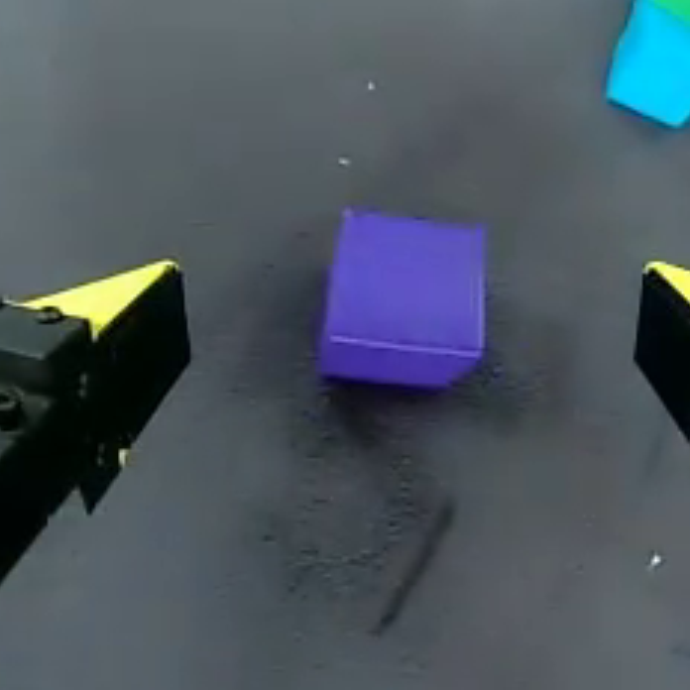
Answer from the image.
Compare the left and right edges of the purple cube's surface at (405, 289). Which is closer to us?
left
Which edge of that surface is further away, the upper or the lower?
upper
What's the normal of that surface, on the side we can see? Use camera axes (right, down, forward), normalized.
[0.10, -0.26, -0.96]
